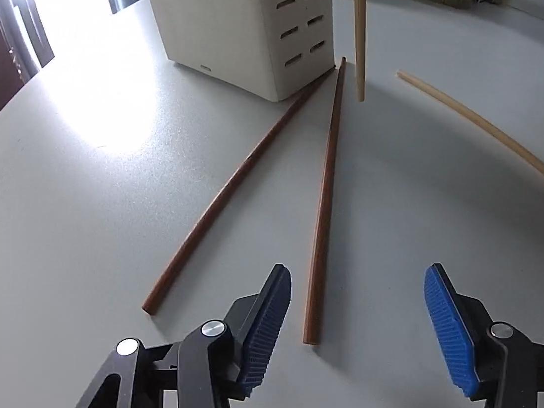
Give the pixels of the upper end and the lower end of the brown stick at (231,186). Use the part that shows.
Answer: (330,68) and (147,313)
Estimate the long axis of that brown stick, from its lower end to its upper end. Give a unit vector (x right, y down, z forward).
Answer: [0.50, -0.75, 0.42]
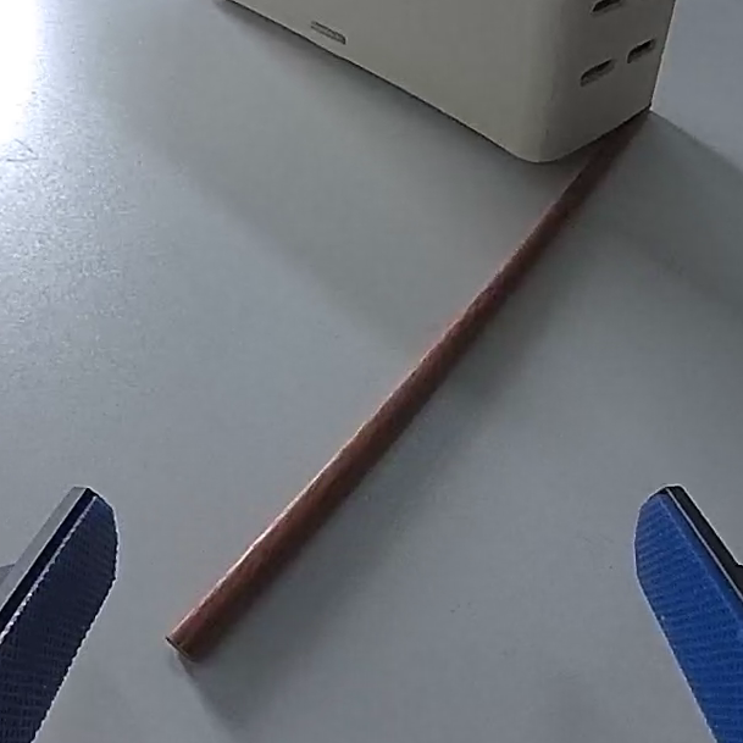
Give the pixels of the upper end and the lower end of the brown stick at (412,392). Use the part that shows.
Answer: (634,119) and (180,655)
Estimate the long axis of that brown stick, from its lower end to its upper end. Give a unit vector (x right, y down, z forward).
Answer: [0.57, -0.63, 0.53]
